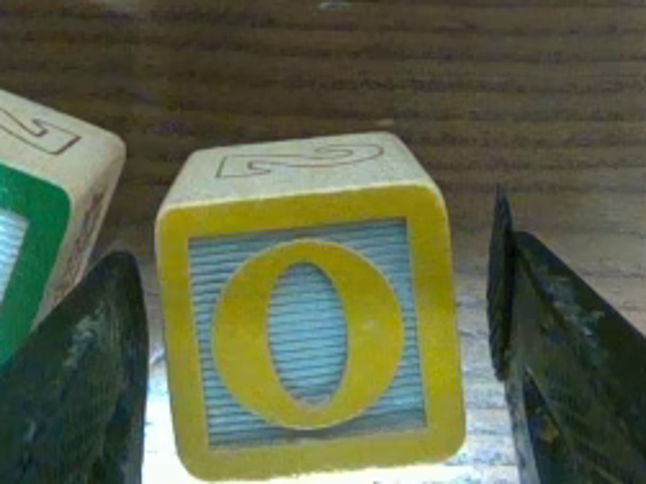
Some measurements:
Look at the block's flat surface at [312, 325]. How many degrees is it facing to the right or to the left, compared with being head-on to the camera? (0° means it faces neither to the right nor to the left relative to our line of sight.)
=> To the right by 2 degrees.
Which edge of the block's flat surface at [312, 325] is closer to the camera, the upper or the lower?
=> The upper edge.
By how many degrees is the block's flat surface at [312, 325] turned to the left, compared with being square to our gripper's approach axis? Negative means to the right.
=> -2
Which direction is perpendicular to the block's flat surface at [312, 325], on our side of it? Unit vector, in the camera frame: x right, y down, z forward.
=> (0.04, 0.24, -0.97)
